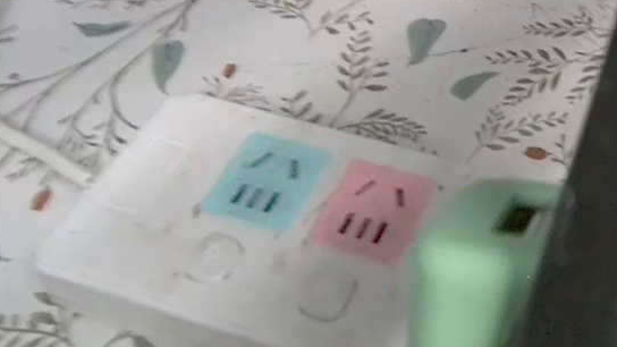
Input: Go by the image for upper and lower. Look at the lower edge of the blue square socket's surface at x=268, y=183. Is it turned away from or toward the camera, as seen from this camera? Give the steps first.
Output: Normal (right, down, forward): (-0.23, -0.61, -0.76)
Result: Toward the camera.
